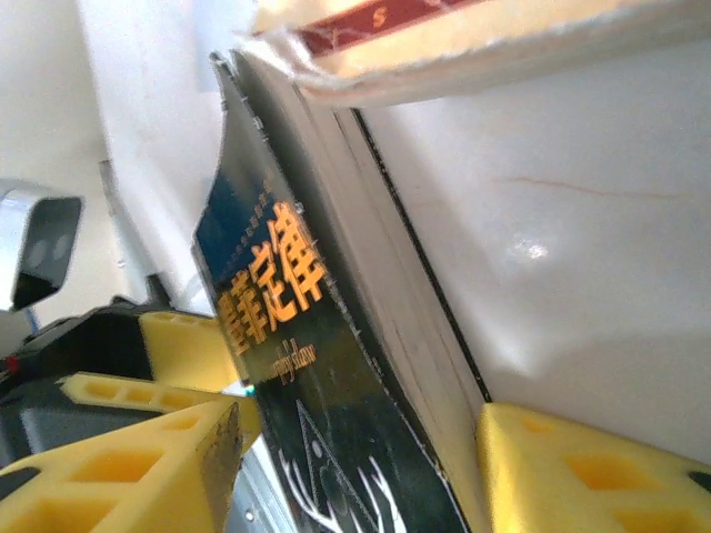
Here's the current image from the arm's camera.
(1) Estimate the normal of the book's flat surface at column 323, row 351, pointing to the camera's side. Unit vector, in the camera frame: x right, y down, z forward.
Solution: x=-0.80, y=0.27, z=-0.54
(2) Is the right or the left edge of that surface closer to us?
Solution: right
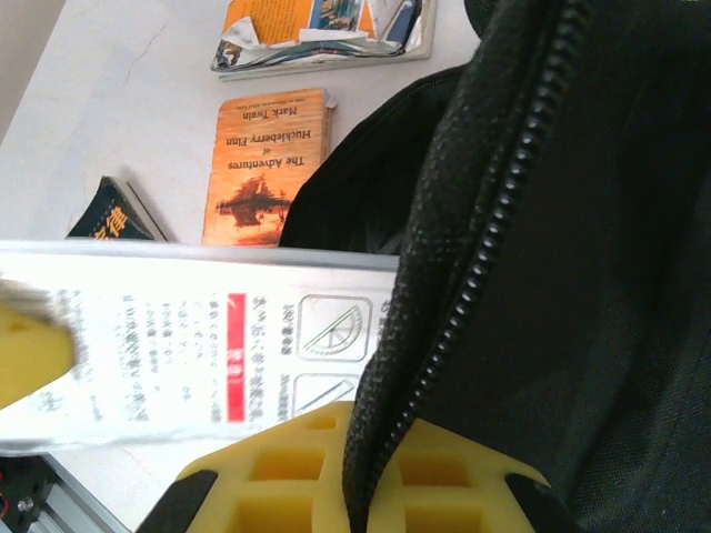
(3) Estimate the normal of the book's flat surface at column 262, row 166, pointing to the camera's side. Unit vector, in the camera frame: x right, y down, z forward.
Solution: x=-0.28, y=-0.21, z=-0.93
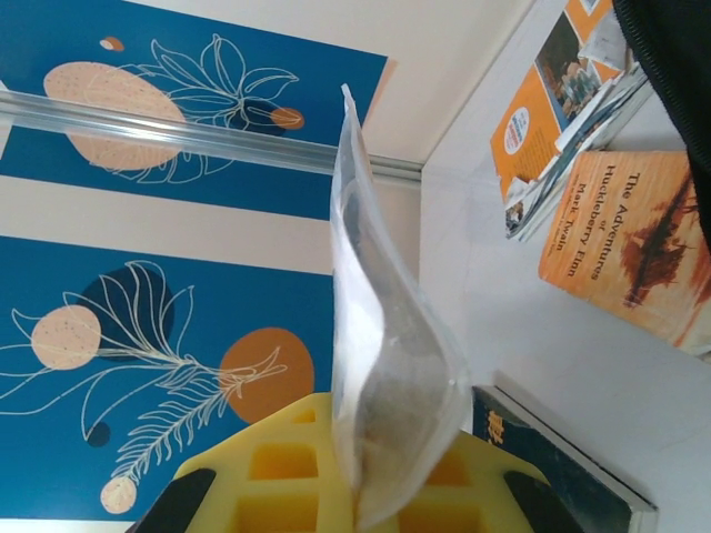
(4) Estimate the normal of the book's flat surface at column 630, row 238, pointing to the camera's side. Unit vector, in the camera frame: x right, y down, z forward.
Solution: x=-0.96, y=-0.22, z=-0.18
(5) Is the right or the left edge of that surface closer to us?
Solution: right
